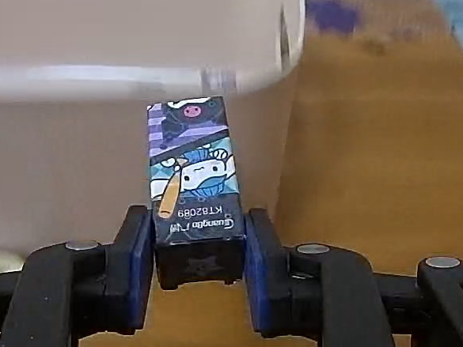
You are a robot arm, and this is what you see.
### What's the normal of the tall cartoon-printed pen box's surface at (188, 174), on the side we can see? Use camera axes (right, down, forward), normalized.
(-0.09, -0.64, -0.77)

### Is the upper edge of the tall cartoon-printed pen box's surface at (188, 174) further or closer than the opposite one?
further

